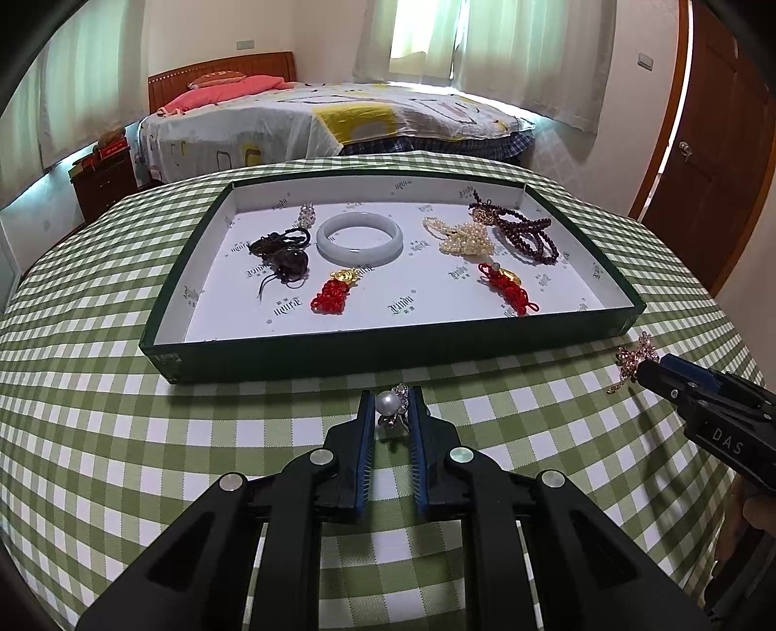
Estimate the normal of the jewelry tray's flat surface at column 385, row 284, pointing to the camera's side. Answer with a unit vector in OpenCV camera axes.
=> x=0.08, y=-0.68, z=-0.73
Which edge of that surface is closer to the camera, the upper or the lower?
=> the lower edge
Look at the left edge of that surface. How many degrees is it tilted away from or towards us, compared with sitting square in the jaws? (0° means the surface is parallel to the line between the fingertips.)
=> towards us by 5°
